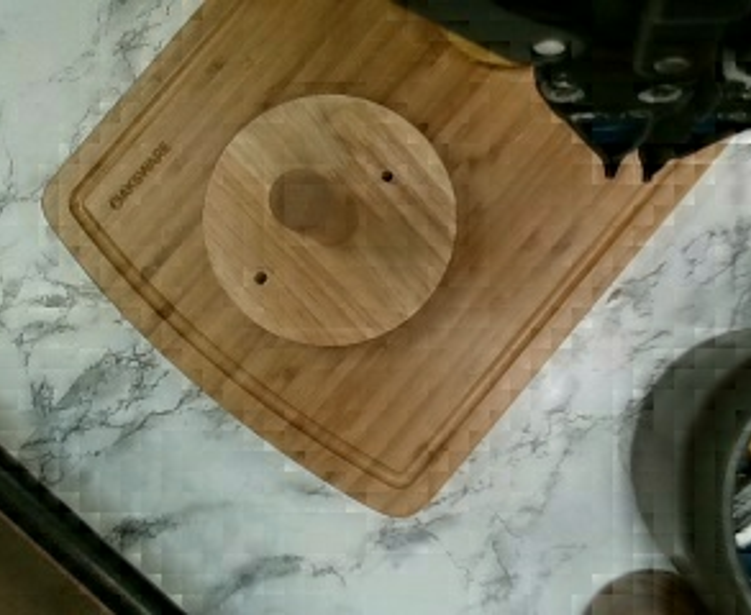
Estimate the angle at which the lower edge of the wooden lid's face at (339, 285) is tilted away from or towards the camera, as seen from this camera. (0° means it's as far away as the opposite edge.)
4 degrees towards
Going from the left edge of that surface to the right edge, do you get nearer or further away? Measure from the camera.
nearer
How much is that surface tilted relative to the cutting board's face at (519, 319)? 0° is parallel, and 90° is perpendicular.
1 degree
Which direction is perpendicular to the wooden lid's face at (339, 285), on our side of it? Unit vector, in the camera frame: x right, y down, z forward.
x=-0.16, y=-0.04, z=-0.99
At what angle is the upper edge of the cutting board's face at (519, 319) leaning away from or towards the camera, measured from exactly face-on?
2 degrees away
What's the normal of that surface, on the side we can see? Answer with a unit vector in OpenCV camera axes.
x=-0.15, y=-0.05, z=-0.99
